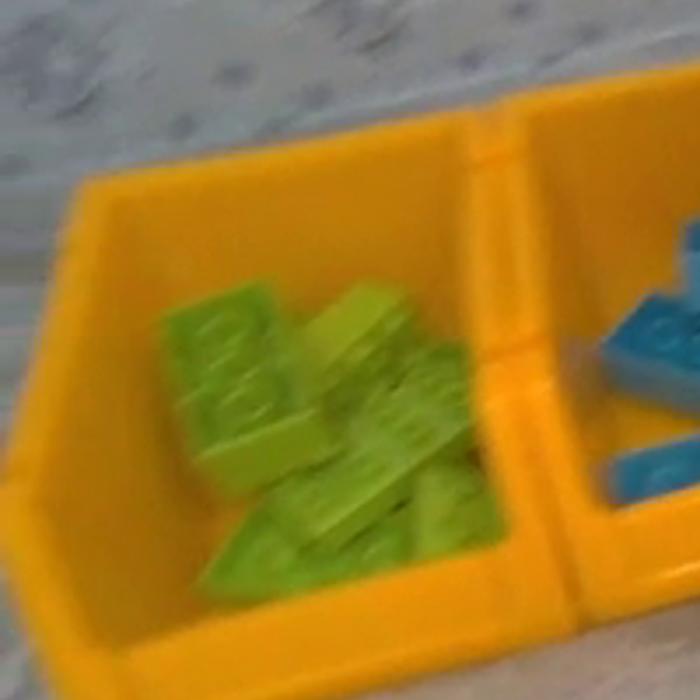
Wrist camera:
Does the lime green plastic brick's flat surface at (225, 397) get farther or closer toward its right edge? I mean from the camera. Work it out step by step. Normal (right, down, forward): (-0.37, -0.67, -0.65)
Result: Closer
